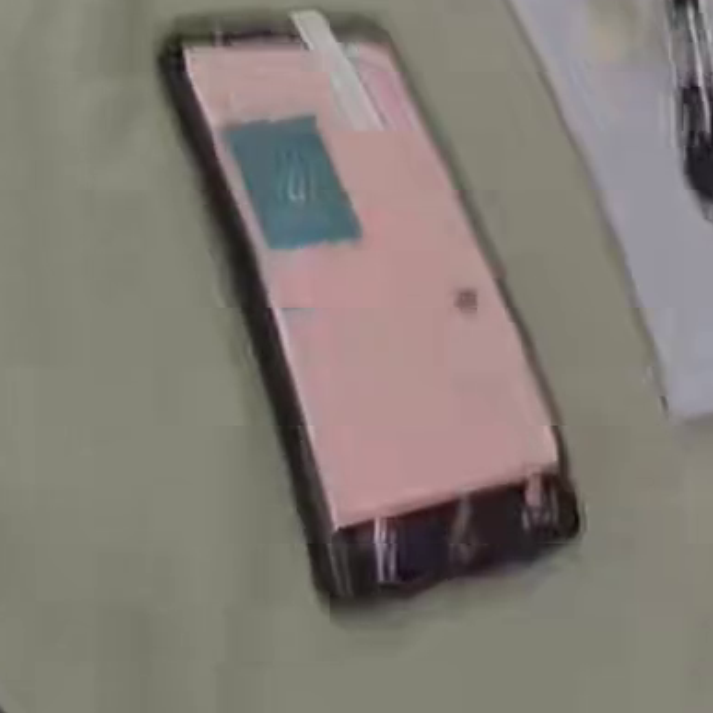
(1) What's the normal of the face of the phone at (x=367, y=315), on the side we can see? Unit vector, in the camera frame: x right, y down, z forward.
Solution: (0.46, -0.44, -0.77)
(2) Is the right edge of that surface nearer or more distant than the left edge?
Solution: more distant
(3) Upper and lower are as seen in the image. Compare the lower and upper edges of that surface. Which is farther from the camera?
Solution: the upper edge
